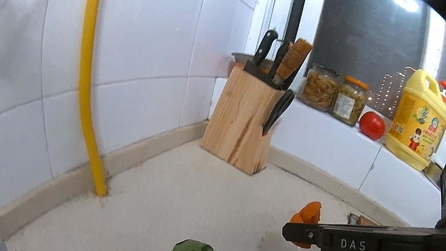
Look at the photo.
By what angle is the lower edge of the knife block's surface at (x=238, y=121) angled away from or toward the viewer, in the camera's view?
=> away by 7 degrees
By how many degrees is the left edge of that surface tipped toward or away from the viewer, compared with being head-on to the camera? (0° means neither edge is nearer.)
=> away by 34 degrees
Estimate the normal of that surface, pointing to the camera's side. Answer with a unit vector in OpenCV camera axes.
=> (-0.60, 0.12, -0.79)
